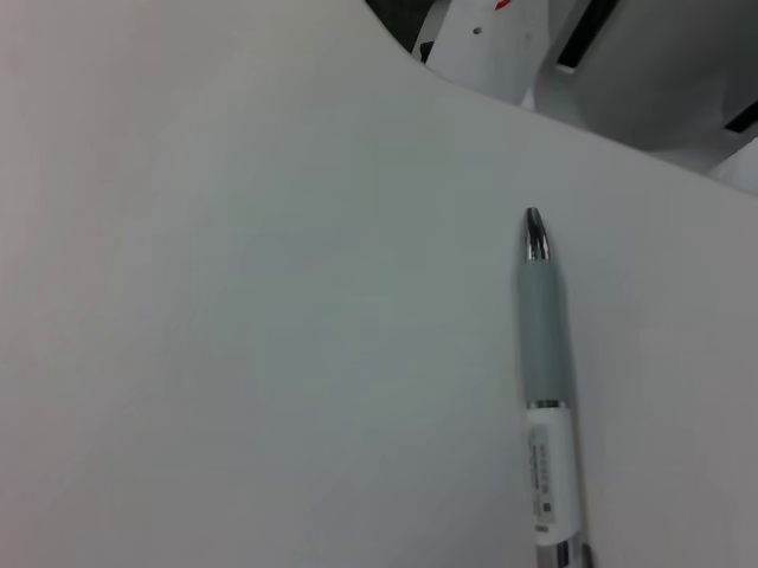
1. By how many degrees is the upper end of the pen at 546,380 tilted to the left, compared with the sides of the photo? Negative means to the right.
4
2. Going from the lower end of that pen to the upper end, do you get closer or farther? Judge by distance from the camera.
Farther.
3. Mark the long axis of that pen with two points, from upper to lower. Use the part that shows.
535,208 and 559,567
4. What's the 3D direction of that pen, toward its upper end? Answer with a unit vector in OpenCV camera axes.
(0.00, -0.96, 0.27)
